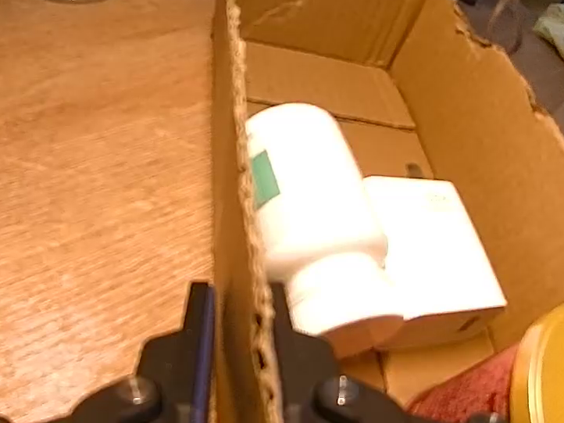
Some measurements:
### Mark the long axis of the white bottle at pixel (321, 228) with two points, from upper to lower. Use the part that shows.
(282, 103) and (357, 354)

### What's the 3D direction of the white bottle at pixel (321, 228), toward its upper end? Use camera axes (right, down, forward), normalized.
x=-0.22, y=-0.85, z=0.48

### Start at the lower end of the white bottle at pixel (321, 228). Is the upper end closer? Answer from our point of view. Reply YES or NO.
NO

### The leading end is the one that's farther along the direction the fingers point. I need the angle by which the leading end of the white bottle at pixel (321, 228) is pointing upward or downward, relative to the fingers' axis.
40 degrees up

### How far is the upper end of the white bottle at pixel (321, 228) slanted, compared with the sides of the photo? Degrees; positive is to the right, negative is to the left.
-17

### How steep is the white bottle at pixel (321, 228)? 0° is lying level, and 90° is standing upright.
6 degrees

